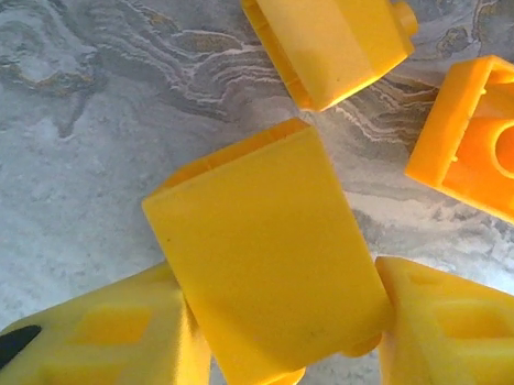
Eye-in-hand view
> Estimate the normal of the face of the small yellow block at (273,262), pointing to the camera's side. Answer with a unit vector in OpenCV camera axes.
(0.02, 0.23, -0.97)
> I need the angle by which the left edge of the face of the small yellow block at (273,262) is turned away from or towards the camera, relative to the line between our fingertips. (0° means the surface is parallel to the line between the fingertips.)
towards the camera by 5 deg
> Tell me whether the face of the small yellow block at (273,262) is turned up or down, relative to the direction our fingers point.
up
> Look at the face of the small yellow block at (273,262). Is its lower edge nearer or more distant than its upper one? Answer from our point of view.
more distant
